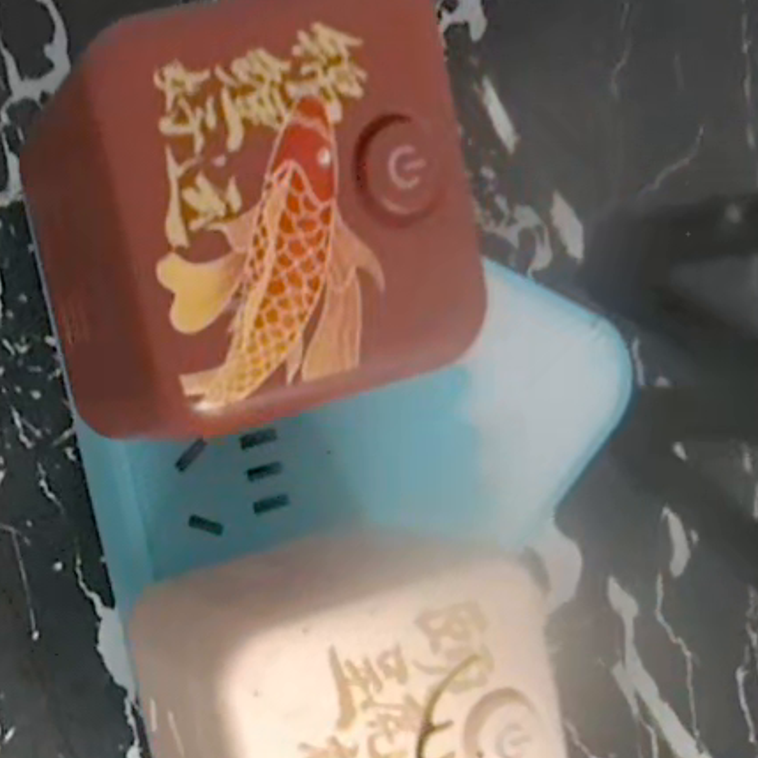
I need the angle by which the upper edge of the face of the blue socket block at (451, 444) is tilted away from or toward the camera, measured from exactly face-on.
away from the camera by 1°
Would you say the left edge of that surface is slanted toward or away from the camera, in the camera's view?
toward the camera
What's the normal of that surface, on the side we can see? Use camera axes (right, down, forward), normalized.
(0.45, -0.06, -0.89)
